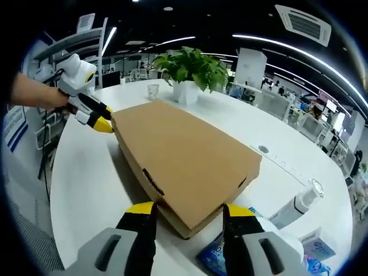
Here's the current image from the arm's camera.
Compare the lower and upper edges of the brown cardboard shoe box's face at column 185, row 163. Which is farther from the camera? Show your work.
Normal (right, down, forward): (0.05, -0.82, -0.57)
Result: Upper.

